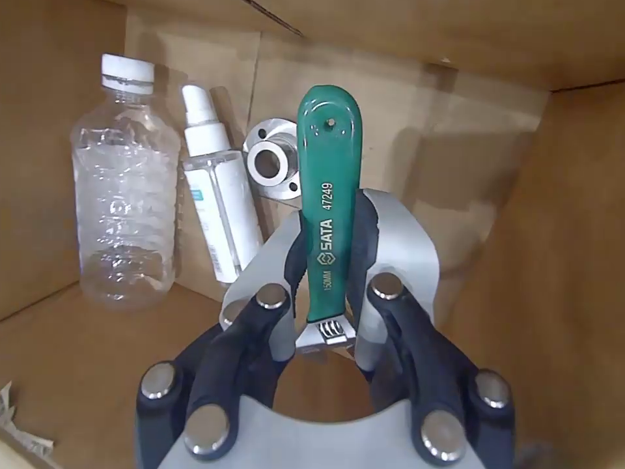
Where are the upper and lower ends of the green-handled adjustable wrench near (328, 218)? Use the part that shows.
(328, 85) and (327, 351)
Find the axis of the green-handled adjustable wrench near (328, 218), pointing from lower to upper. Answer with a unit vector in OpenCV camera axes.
(-0.03, -0.80, -0.60)
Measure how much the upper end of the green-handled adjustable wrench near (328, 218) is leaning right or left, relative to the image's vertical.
0°.
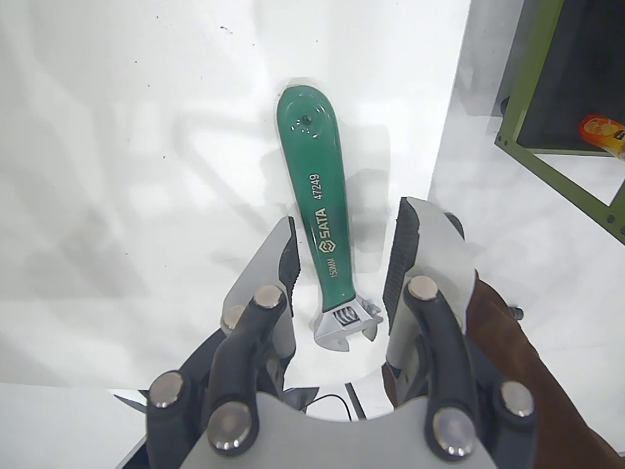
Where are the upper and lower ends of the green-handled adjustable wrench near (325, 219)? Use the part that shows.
(297, 85) and (352, 349)
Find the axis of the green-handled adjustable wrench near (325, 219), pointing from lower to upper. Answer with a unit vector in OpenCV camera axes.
(-0.19, -0.77, -0.60)
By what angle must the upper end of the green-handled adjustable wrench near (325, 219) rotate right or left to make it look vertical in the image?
Turn it 12° right.
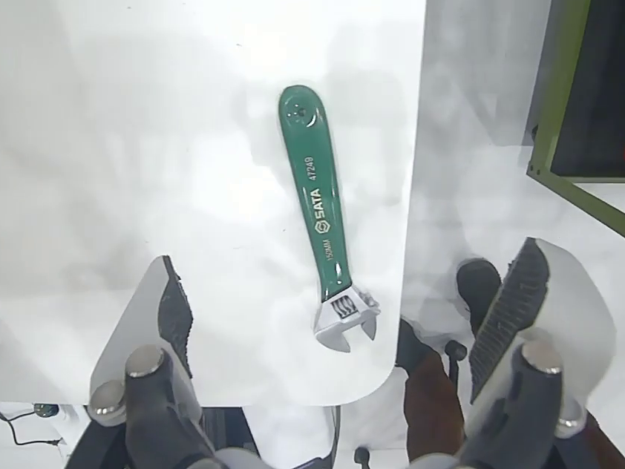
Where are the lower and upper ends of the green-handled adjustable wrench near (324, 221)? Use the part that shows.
(351, 350) and (295, 85)
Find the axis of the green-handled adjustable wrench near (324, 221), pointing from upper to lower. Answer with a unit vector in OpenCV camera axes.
(0.20, 0.87, 0.45)
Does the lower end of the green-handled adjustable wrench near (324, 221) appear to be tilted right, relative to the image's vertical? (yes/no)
Yes.
